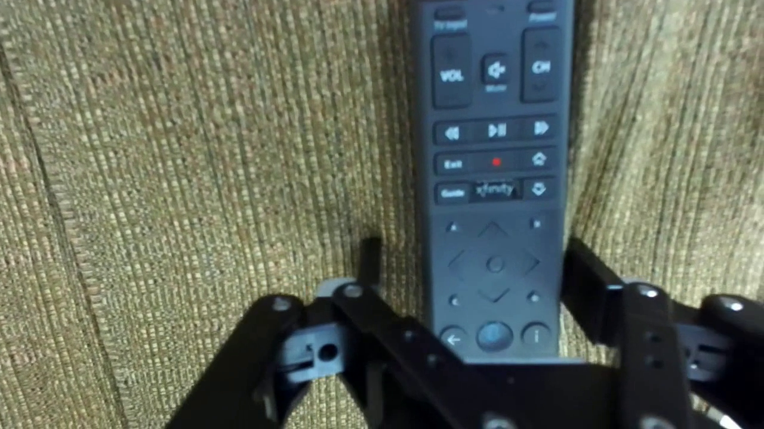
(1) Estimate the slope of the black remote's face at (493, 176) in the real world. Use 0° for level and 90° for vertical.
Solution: 3°
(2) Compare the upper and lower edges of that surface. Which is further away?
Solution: The lower edge
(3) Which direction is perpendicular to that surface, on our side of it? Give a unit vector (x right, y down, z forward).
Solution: (-0.04, 0.27, -0.96)
